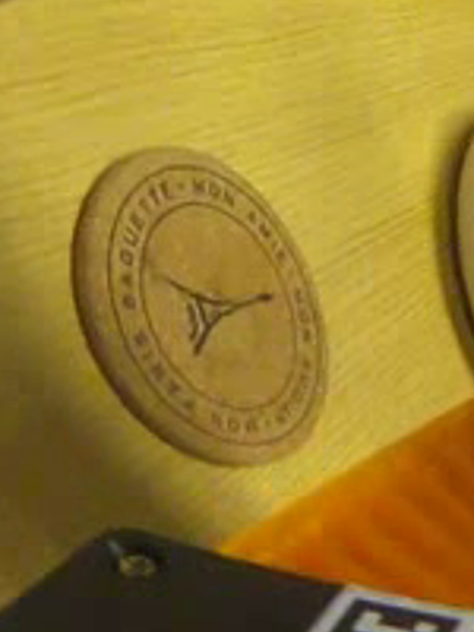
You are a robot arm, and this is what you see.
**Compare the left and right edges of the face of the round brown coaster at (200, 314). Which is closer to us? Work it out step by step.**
Normal (right, down, forward): (0.75, -0.24, -0.62)
Result: The left edge

